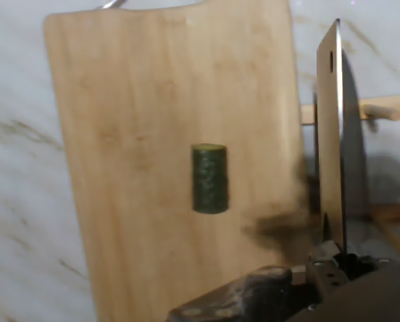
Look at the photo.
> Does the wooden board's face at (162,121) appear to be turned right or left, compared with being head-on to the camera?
Left
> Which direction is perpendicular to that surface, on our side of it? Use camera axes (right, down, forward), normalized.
[-0.18, 0.16, -0.97]
